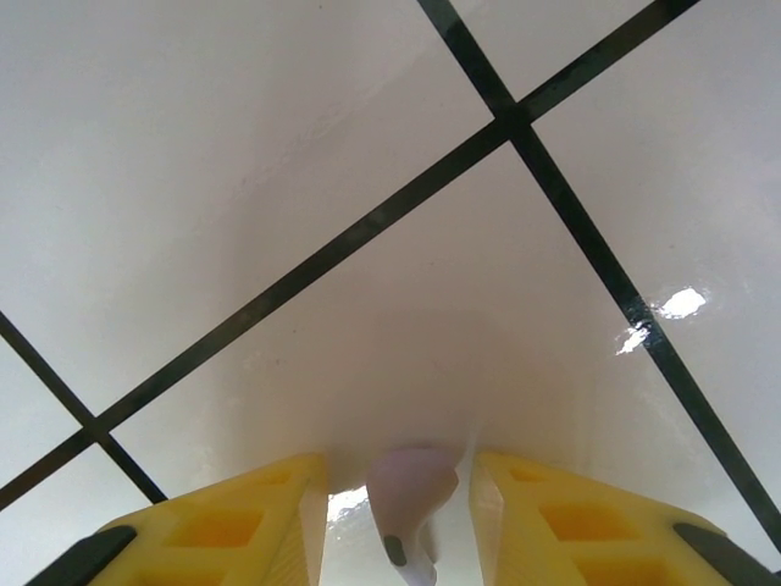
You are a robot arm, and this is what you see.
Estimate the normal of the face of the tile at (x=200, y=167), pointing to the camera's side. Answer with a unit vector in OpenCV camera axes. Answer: x=-0.10, y=0.23, z=-0.97
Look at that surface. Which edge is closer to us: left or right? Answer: right
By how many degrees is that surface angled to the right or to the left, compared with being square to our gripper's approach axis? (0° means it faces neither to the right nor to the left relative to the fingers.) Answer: 5 deg left
